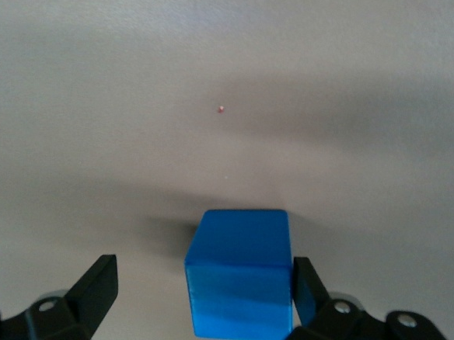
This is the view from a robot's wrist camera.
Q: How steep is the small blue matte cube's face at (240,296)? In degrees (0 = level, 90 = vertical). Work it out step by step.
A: Normal (right, down, forward): [-0.14, 0.34, -0.93]
Up: [-0.13, 0.37, -0.92]
Result: 2°
